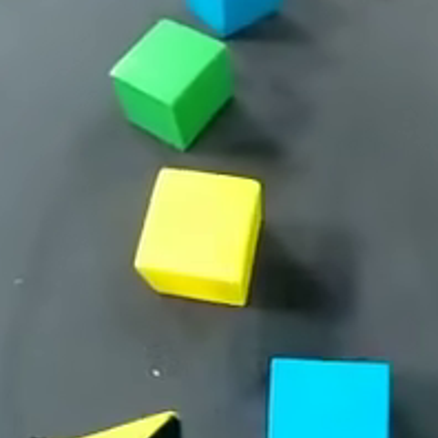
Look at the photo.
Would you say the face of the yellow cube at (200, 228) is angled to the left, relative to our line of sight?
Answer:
yes
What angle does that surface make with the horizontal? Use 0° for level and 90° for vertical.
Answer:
1 degree
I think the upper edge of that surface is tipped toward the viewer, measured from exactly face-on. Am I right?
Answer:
no
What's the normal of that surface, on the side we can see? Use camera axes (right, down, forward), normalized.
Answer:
x=-0.10, y=-0.38, z=-0.92
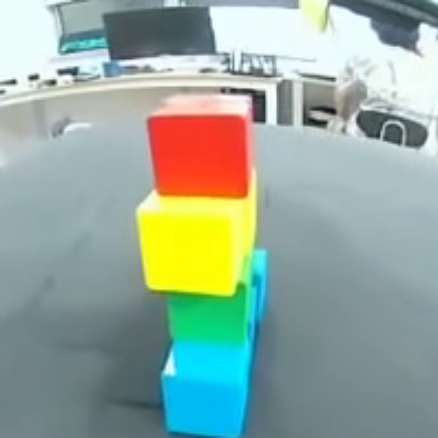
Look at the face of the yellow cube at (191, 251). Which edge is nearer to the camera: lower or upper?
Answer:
upper
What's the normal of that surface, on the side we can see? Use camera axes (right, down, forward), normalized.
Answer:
x=-0.08, y=0.30, z=-0.95
